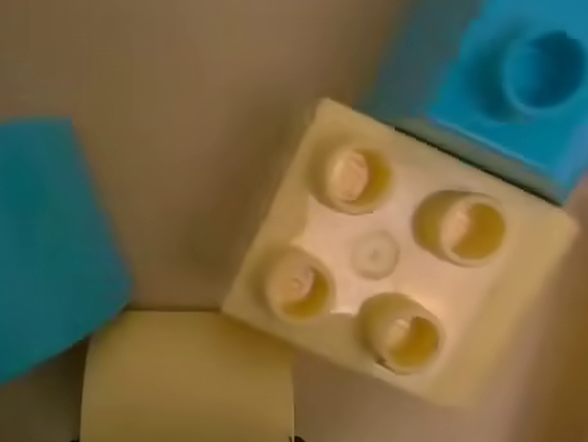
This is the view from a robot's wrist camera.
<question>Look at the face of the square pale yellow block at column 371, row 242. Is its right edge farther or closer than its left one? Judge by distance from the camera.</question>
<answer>farther</answer>
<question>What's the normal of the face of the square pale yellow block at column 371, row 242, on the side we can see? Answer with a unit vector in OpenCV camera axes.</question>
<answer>x=0.10, y=0.07, z=-0.99</answer>
